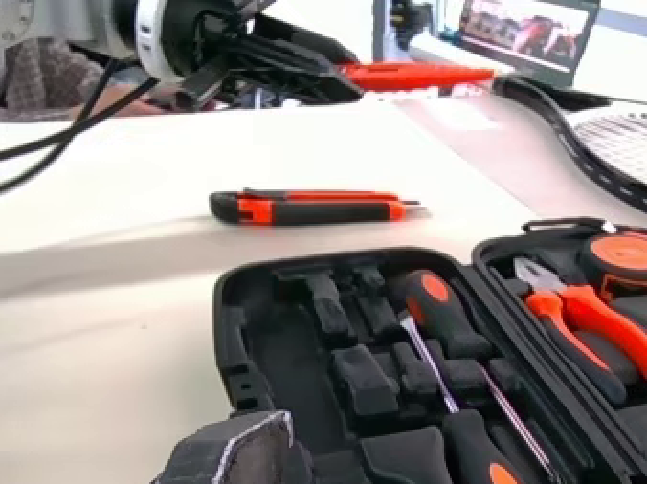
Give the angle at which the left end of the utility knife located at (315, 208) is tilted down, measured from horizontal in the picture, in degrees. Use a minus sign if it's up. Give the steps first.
Ends: left (209, 210); right (418, 206)
Result: 1

